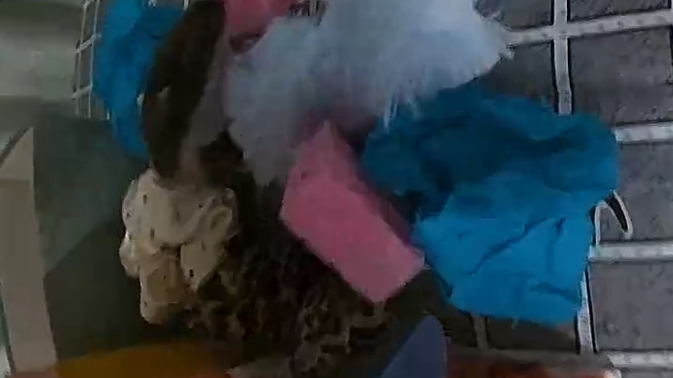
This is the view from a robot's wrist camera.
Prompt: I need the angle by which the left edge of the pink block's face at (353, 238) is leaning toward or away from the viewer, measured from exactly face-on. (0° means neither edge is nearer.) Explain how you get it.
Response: Normal (right, down, forward): x=-0.50, y=0.27, z=-0.82
Result: 30 degrees away

